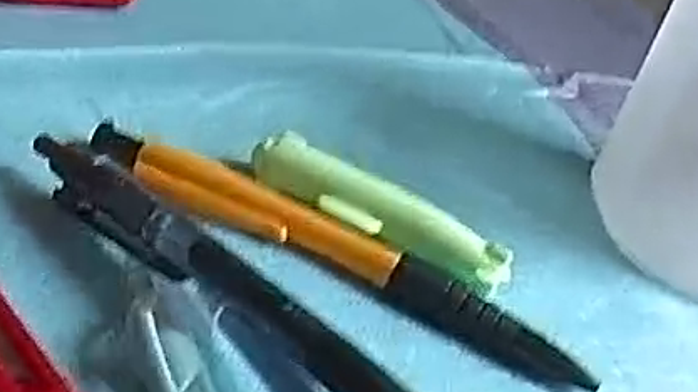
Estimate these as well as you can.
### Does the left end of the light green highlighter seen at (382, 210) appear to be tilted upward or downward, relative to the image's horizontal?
Upward

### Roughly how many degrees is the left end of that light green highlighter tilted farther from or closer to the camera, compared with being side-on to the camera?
7 deg farther from the camera

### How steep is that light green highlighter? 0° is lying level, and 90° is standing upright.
1 deg

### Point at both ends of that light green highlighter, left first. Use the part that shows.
(254, 148) and (508, 278)

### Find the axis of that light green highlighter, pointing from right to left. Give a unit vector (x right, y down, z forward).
x=-0.88, y=-0.44, z=0.16

